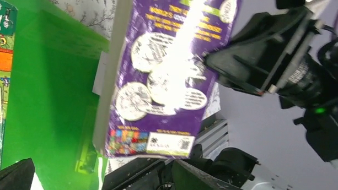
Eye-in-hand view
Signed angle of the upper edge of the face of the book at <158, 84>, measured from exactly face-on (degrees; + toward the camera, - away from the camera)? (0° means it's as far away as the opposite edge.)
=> 8
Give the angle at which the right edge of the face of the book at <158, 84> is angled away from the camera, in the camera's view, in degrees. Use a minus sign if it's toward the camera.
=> 30
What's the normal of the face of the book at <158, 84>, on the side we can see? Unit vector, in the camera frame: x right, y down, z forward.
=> [0.54, 0.17, -0.83]
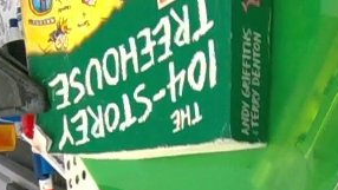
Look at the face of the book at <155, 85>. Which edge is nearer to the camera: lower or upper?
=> lower
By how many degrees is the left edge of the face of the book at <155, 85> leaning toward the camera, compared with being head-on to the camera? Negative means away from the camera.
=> -48
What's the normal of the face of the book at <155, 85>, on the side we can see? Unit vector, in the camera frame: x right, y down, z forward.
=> [-0.72, -0.13, -0.68]
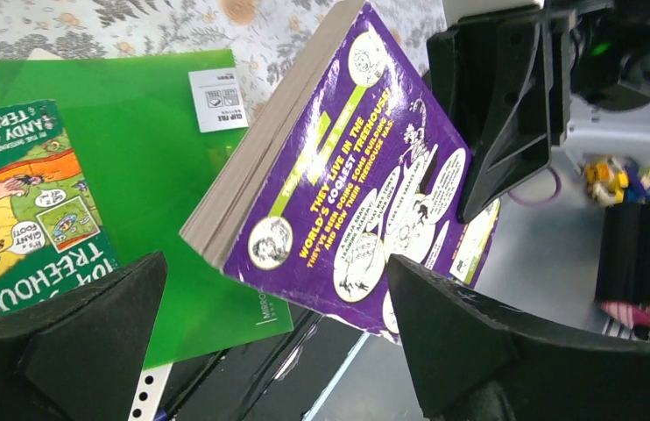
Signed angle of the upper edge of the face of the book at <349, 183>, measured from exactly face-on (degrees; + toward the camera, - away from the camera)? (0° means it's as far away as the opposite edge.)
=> 12
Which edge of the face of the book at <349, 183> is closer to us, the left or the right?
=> left
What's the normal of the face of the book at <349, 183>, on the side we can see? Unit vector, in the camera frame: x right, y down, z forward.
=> [0.66, 0.20, -0.73]
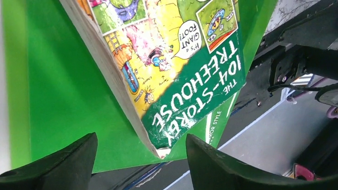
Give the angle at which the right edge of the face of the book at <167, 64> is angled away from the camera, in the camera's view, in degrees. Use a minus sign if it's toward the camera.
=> 37
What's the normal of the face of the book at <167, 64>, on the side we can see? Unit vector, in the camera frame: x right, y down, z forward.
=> [0.60, 0.28, -0.75]
